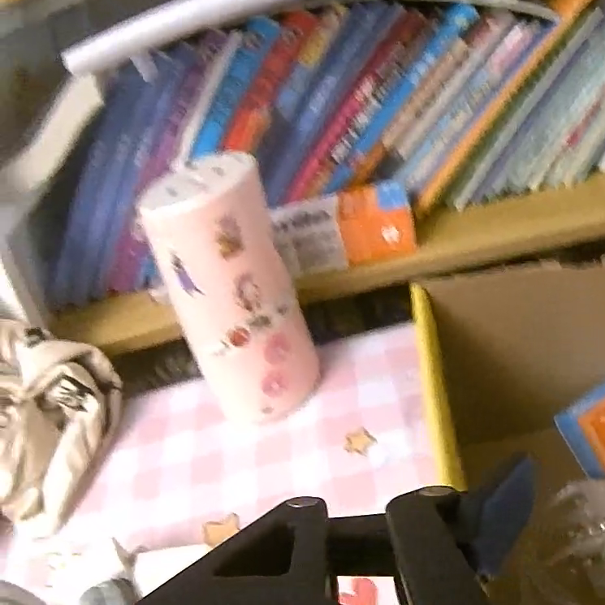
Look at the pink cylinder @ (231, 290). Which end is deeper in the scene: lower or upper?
Lower
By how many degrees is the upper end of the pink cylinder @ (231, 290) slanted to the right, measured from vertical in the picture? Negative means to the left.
-19
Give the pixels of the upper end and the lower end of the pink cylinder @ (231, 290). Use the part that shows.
(194, 161) and (281, 416)
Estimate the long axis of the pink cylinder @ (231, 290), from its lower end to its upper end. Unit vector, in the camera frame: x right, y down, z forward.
[-0.28, -0.83, -0.48]
